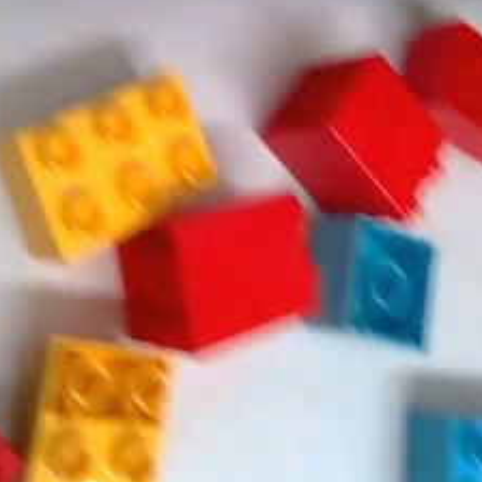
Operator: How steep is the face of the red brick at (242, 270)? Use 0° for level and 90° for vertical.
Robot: 1 deg.
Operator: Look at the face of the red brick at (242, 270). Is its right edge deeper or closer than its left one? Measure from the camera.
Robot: Deeper.
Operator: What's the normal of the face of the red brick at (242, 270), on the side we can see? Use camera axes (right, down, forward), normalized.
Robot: x=0.57, y=0.00, z=-0.82
